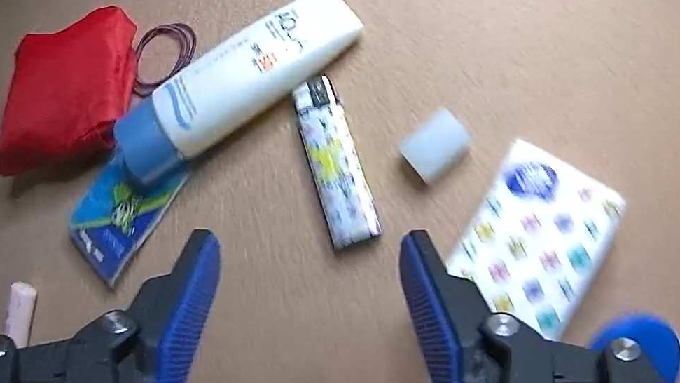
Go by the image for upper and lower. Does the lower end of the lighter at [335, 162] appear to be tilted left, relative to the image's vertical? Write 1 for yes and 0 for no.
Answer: 0
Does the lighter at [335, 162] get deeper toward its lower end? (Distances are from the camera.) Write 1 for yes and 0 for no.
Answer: 0
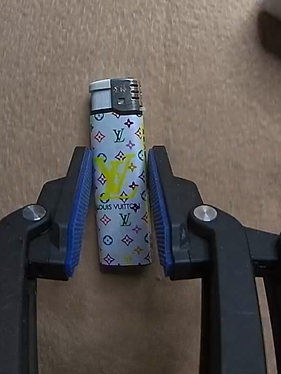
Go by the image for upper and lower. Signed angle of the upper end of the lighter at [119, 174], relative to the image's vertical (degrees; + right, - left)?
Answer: -4
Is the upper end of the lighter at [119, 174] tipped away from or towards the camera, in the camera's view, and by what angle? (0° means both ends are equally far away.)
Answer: towards by 3 degrees
